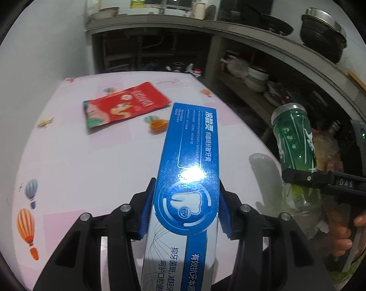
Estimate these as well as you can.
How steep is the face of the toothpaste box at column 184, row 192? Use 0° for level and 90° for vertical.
11 degrees
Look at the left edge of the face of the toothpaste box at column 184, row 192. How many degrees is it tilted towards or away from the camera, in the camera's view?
Towards the camera by 2 degrees
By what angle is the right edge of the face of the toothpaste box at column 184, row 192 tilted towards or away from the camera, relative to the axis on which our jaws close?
Away from the camera by 1 degree
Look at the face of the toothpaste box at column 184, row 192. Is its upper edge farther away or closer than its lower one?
Farther away
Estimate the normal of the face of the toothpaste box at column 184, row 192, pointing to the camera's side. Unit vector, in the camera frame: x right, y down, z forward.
x=0.03, y=-0.54, z=-0.84
